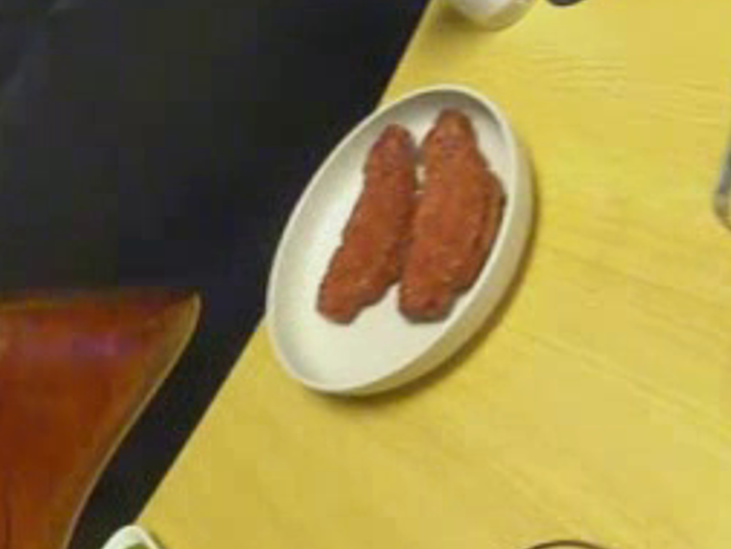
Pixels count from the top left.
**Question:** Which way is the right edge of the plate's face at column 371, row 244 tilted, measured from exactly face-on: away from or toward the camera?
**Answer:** toward

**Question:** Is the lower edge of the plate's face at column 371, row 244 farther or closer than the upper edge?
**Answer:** closer

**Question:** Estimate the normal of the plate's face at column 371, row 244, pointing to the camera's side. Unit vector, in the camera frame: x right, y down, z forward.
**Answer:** (-0.72, -0.33, -0.60)

